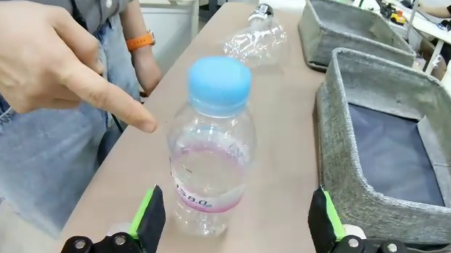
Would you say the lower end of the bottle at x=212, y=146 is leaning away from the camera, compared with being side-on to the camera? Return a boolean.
True
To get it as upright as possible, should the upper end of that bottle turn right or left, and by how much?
Turn it left by 5 degrees
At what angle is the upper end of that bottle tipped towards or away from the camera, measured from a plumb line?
Away by 6 degrees
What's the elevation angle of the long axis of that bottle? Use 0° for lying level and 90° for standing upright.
83 degrees
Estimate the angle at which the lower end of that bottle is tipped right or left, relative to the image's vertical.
Left by 7 degrees
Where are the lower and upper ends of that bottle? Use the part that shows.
x=202, y=235 and x=224, y=56
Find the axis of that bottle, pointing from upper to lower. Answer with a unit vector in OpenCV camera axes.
(-0.12, 0.80, 0.58)
